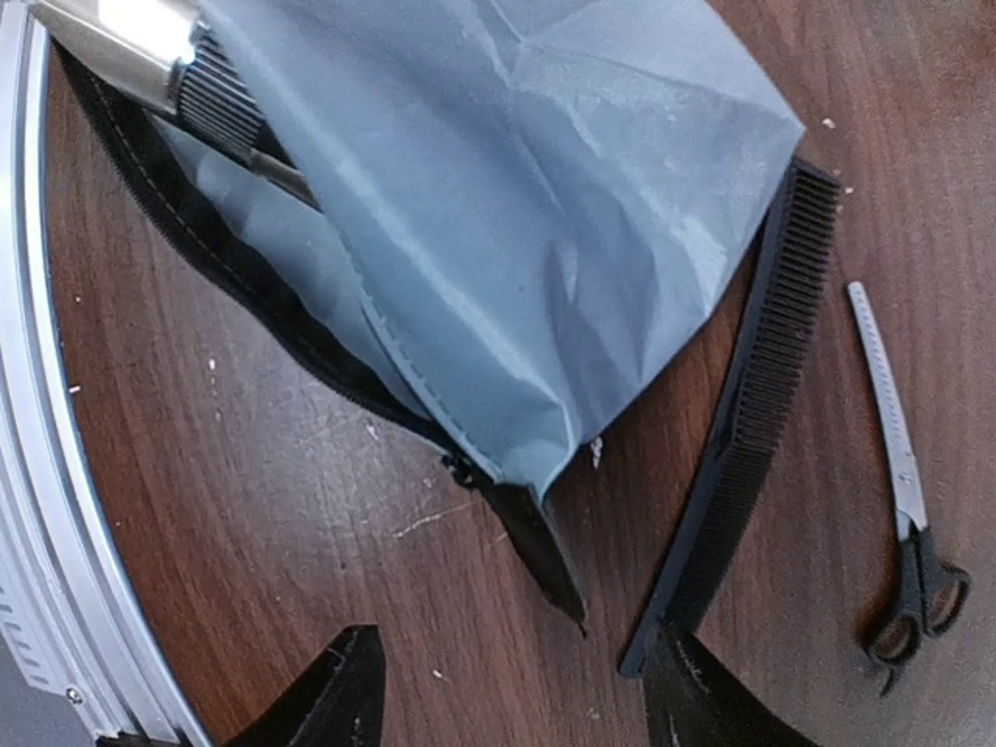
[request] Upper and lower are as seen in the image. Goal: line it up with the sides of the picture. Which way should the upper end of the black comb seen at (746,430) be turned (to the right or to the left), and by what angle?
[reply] Turn it left by 19°.
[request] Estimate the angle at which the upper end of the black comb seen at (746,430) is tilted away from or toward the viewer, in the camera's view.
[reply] Toward by 8°.
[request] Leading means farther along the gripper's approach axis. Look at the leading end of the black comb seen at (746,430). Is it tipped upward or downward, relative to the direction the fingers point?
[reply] Up.
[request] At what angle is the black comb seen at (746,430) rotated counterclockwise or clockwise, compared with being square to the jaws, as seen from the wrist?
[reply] CW by 17°.
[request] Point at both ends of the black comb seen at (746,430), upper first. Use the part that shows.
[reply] (813,163) and (637,682)
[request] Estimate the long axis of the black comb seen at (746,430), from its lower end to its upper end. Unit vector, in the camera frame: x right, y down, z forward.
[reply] (0.27, -0.95, -0.14)
